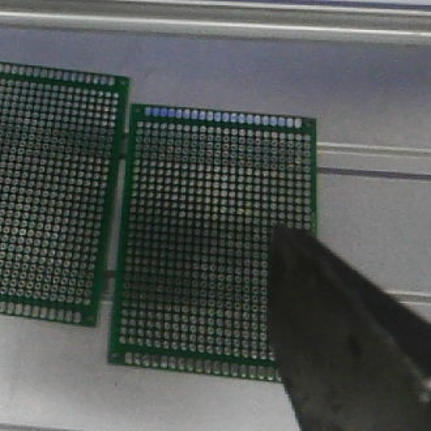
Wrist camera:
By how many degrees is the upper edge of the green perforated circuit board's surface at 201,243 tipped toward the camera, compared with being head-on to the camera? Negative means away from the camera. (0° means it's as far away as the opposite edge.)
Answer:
-7
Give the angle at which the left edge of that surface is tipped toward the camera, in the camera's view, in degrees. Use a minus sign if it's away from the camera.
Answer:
7
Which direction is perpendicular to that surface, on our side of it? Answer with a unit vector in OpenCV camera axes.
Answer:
x=0.14, y=-0.15, z=-0.98
